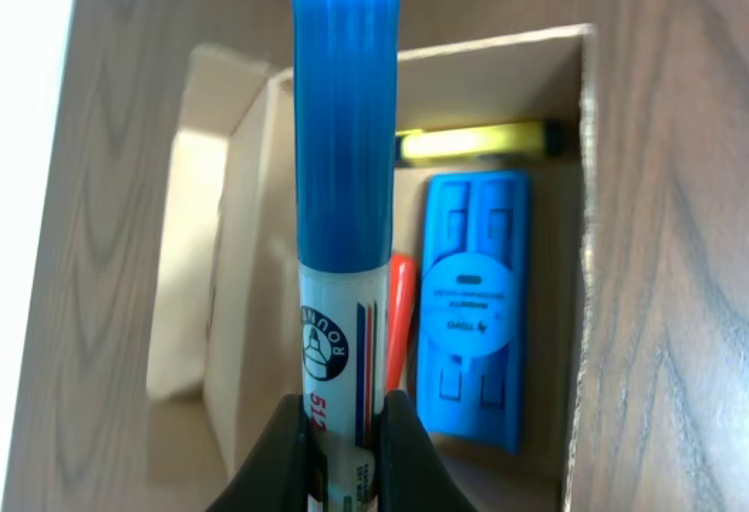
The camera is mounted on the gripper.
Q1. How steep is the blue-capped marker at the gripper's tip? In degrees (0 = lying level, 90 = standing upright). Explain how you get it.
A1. Ends: upper [340, 0]; lower [343, 510]
Axis, lower to upper (right, down, forward): (0.01, -0.97, -0.26)
Up: (-0.38, -0.11, -0.92)
Result: 20 deg.

